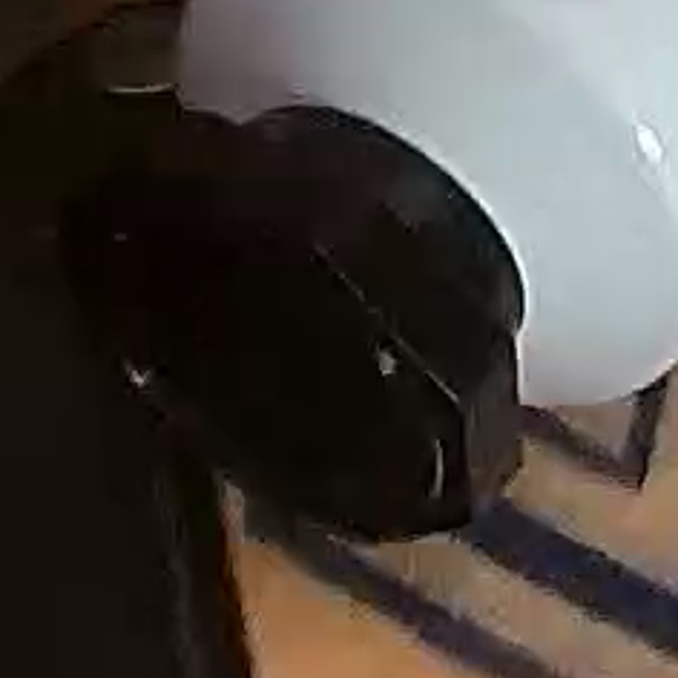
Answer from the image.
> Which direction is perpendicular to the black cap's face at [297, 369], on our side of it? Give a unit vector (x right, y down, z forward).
[-0.34, 0.59, -0.74]
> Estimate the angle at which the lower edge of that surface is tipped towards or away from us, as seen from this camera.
away by 40°
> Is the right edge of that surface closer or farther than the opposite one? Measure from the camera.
closer
